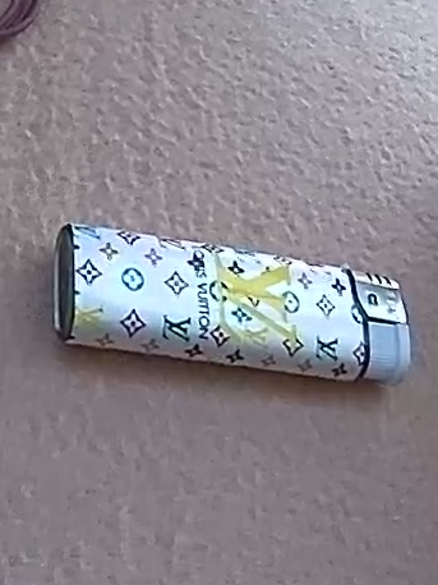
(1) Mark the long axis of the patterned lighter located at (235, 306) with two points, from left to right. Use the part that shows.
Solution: (53, 278) and (412, 339)
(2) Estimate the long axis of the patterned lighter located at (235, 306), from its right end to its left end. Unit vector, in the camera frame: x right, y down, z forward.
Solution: x=-0.90, y=-0.13, z=-0.42
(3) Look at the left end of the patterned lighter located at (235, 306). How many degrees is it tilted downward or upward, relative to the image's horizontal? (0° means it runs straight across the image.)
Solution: Up by 10°.
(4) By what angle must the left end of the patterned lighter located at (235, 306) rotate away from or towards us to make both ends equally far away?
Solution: Turn it away from us by 28°.
